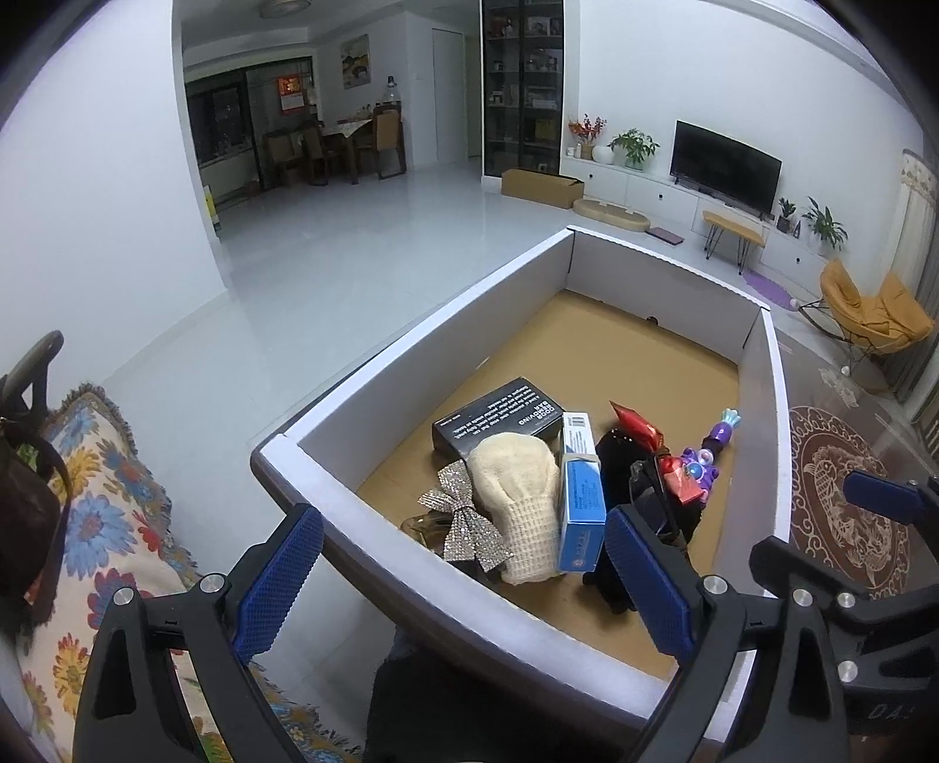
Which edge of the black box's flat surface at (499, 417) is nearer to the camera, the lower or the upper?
Lower.
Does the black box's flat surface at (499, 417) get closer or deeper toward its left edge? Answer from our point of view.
Closer.
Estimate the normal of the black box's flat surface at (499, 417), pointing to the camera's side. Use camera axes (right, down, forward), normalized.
[0.10, -0.73, -0.68]
